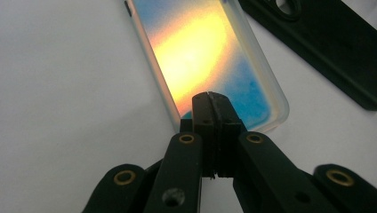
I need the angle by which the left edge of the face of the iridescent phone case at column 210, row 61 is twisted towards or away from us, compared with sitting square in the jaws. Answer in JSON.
{"direction": "towards", "degrees": 15}
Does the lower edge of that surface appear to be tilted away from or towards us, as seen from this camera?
Towards.
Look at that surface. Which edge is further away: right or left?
Right.
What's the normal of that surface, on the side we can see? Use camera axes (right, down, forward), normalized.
x=0.26, y=-0.25, z=-0.93
